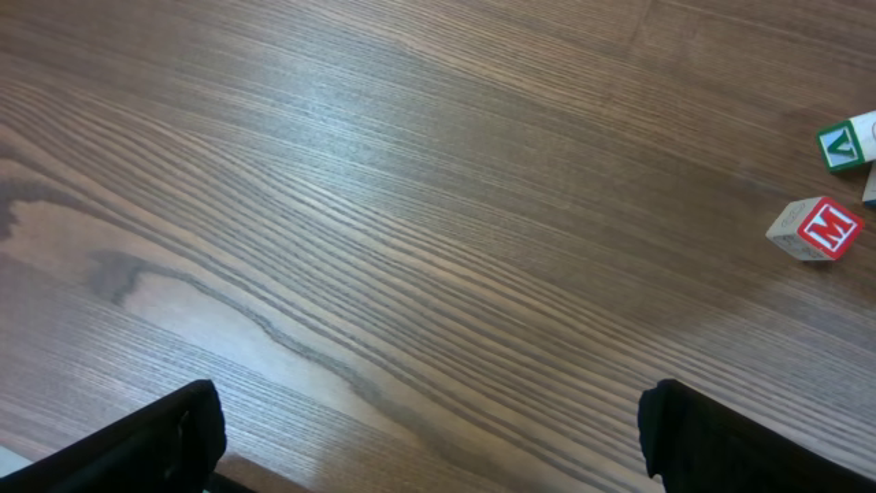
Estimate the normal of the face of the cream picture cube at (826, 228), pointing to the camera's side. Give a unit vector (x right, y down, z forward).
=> x=-0.10, y=-0.05, z=-0.99
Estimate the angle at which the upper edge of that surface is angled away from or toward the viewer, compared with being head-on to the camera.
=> 6 degrees away
